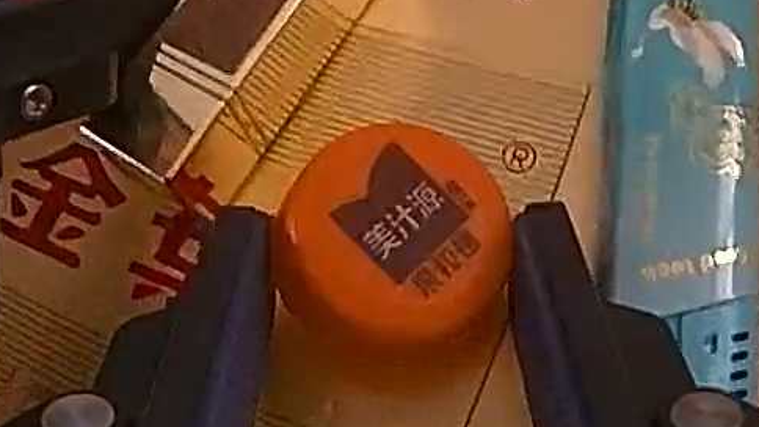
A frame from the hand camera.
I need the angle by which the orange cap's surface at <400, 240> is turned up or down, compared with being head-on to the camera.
Up by 18 degrees.
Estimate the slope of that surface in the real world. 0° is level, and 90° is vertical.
12 degrees.
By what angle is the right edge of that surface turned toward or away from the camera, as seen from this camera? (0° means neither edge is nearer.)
Away by 3 degrees.
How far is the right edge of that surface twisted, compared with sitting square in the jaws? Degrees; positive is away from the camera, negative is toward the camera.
3
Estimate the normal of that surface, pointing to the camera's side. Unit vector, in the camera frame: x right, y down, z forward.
[0.04, -0.33, -0.94]
